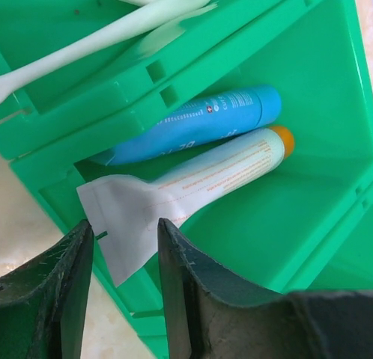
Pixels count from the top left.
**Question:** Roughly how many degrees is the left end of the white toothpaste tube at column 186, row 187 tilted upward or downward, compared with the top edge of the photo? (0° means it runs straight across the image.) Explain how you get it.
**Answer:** Ends: left column 90, row 238; right column 290, row 132
Result: 28° down

